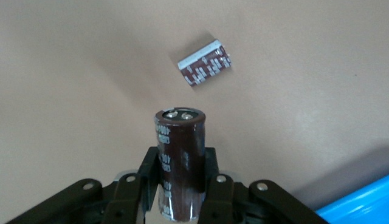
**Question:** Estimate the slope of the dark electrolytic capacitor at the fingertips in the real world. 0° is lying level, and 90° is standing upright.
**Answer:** 0 degrees.

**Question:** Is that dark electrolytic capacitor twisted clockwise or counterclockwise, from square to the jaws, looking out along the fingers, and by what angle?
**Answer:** 1 degree counterclockwise.

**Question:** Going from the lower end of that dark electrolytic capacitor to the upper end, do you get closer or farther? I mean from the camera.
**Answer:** Closer.

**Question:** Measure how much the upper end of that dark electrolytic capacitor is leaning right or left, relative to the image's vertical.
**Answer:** 4 degrees left.

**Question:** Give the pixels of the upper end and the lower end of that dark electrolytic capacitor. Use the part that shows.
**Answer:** (177, 107) and (184, 221)

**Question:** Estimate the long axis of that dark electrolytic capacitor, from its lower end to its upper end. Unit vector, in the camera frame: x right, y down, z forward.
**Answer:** (-0.05, -0.95, -0.30)

